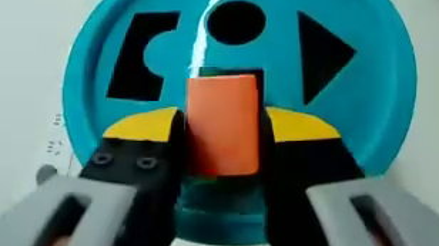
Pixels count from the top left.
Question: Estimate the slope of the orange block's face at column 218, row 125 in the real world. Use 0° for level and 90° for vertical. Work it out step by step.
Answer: Normal (right, down, forward): (-0.08, -0.10, -0.99)
Up: (-0.13, -0.32, -0.94)
Result: 14 degrees.

